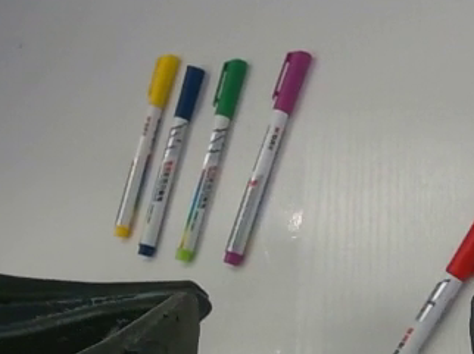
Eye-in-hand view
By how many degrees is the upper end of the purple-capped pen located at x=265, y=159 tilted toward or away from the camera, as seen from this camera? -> 11° away
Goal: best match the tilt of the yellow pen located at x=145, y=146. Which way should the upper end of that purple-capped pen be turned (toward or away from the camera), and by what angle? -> Turn it 4° away from the camera
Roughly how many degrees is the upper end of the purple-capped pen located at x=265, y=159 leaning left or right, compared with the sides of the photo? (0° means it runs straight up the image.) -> 18° right
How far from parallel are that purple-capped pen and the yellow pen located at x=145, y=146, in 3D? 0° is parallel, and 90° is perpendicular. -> 6°
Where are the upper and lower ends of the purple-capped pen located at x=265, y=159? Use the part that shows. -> x=301, y=50 and x=230, y=264
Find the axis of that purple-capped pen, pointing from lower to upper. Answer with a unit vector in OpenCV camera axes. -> (0.32, -0.94, 0.14)
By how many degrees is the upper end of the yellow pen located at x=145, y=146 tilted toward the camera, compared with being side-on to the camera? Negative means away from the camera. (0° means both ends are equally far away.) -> -13
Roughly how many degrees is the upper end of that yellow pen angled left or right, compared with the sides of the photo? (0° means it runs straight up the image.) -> 15° right
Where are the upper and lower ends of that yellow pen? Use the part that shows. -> x=170, y=55 and x=120, y=236
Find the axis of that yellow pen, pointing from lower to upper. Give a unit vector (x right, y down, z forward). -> (0.24, -0.95, 0.21)
